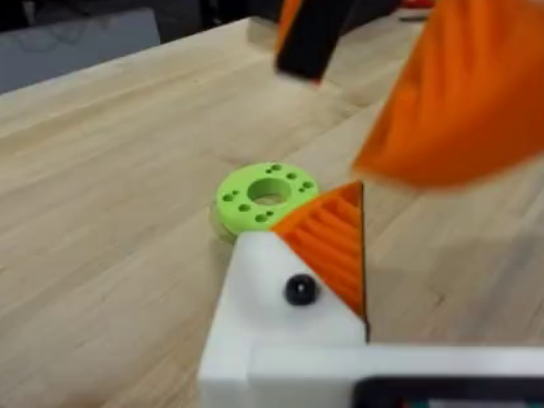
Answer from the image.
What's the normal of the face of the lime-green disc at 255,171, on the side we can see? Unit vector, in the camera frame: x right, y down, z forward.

(-0.05, -0.75, -0.66)

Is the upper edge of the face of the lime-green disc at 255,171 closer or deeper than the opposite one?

Deeper

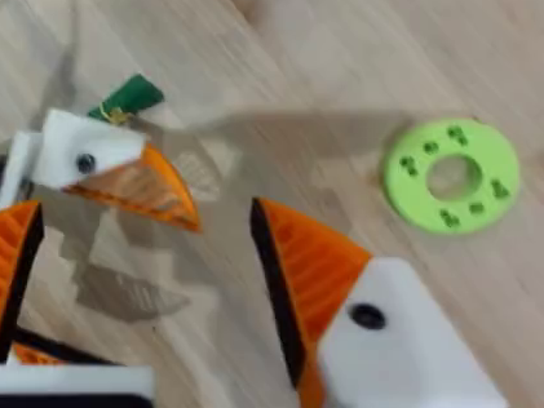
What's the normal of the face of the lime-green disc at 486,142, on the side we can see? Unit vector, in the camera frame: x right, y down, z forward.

(0.07, 0.17, -0.98)

